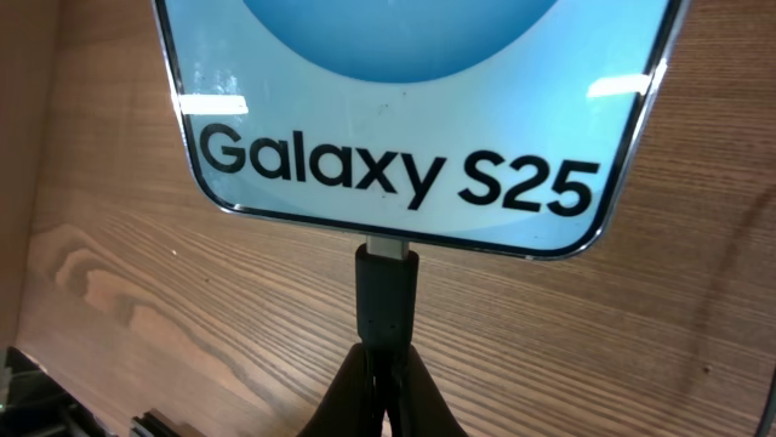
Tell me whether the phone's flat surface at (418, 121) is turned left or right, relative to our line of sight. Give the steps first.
Normal (right, down, forward): (-0.21, 0.42, -0.88)
Result: left
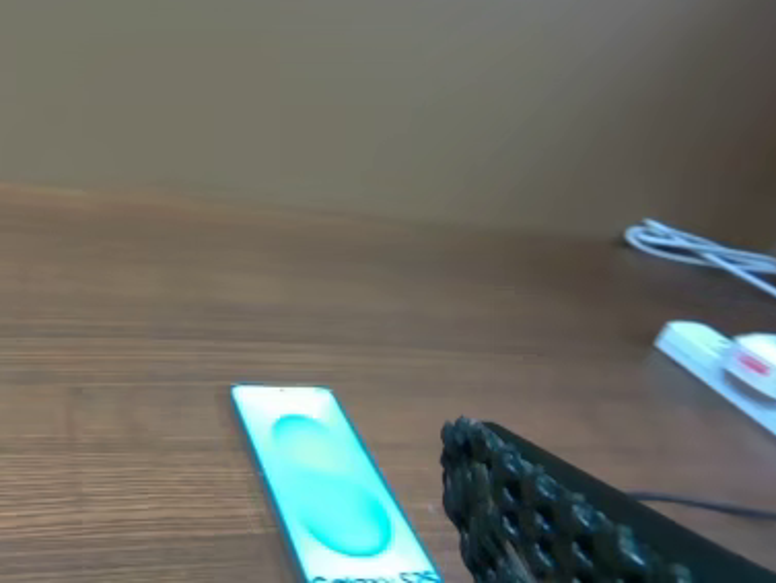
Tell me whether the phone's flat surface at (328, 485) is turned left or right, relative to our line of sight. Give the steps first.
Normal (right, down, forward): (0.33, -0.84, -0.44)
Result: right
